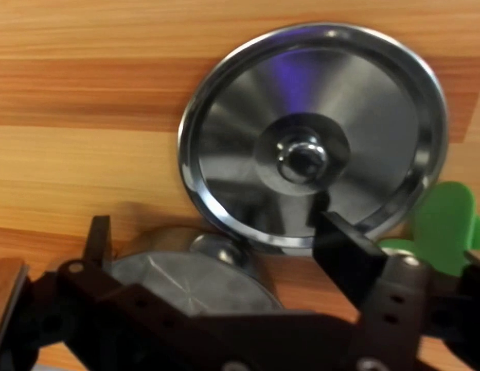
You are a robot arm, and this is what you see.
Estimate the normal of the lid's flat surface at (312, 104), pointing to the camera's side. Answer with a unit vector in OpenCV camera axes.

[-0.03, 0.43, -0.90]

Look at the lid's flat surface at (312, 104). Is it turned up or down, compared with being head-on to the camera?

Down.

